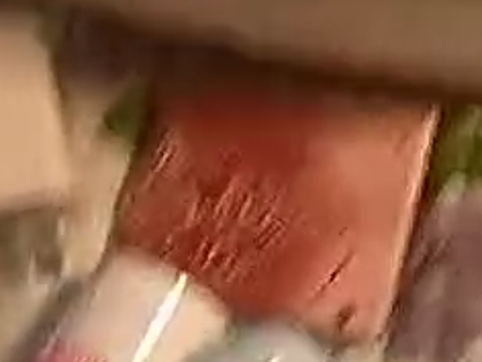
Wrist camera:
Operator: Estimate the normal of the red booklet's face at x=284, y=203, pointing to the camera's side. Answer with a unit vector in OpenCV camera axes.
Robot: x=-0.13, y=-0.28, z=-0.95
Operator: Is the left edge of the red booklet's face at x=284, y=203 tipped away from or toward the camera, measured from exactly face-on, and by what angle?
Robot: 6 deg away from the camera
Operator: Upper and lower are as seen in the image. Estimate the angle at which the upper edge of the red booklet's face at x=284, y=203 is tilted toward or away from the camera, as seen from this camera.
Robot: 15 deg away from the camera
